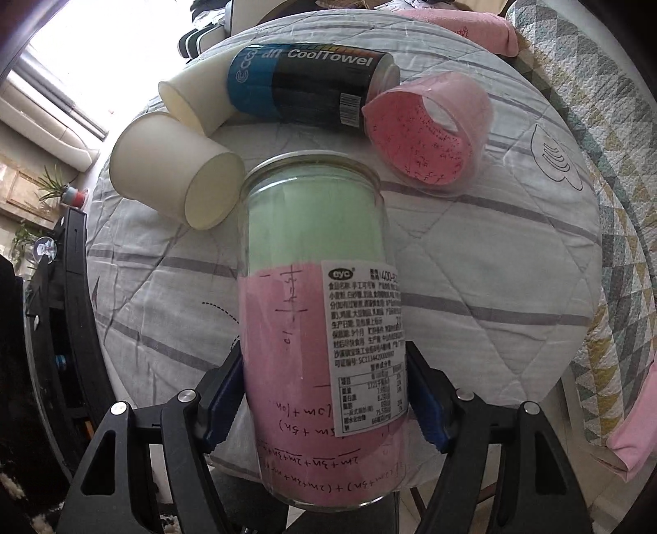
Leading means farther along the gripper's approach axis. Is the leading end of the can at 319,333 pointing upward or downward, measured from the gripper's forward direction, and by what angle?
63° upward.
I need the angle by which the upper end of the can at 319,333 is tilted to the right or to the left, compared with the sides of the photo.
3° to the left.
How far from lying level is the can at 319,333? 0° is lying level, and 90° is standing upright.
2°.
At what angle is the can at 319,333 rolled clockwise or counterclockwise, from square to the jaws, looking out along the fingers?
3° counterclockwise.
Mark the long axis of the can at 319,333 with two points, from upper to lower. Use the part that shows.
311,151 and 329,511
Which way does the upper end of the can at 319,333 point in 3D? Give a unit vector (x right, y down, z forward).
(-0.06, -0.96, 0.27)
